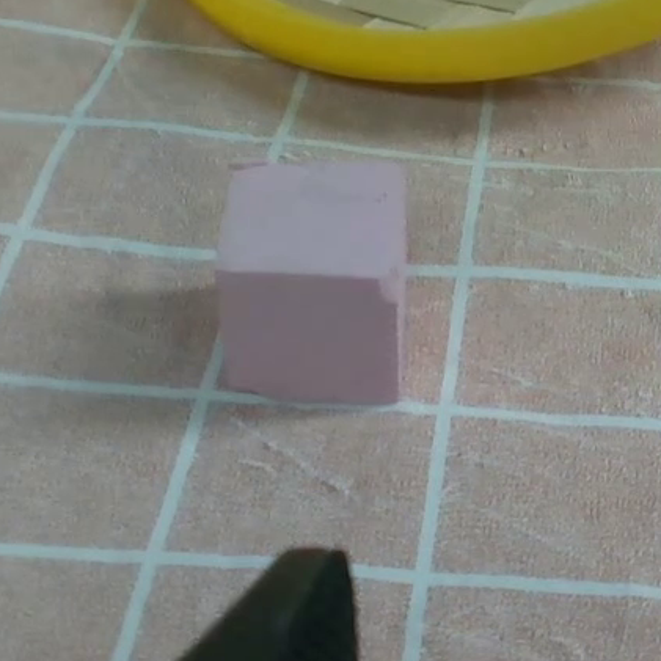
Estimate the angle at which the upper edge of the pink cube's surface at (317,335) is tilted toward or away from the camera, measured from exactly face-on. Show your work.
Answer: Normal (right, down, forward): [-0.14, 0.71, -0.69]
Result: 46 degrees toward
